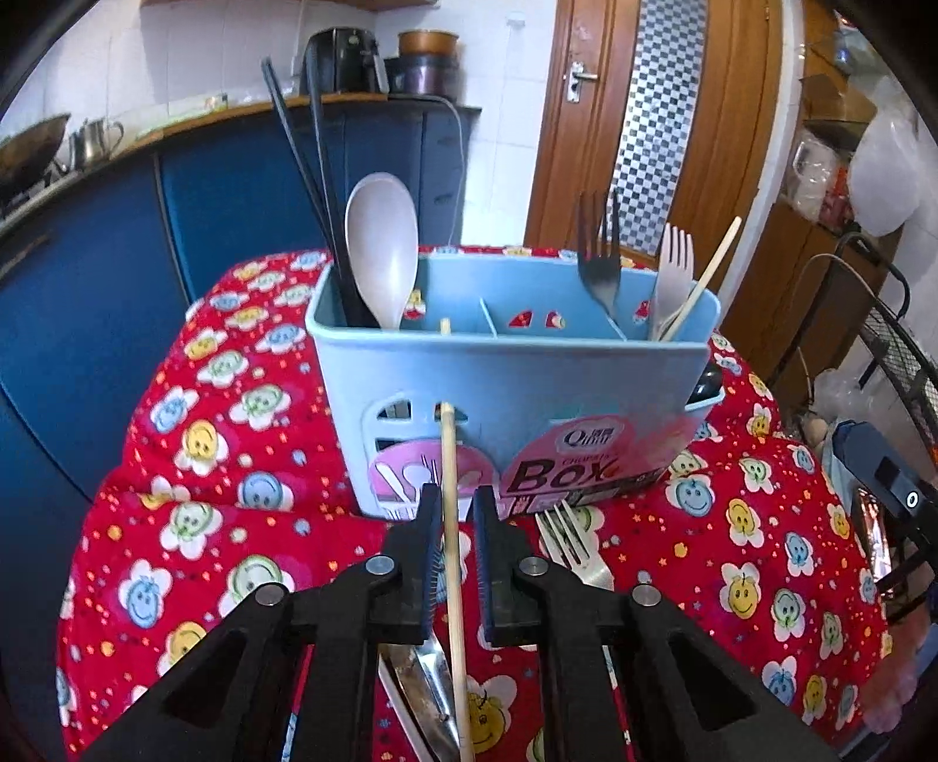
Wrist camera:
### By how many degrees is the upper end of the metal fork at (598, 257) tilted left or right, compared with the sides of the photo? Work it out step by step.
Ends: upper (586, 192); lower (607, 322)
Result: left by 9 degrees

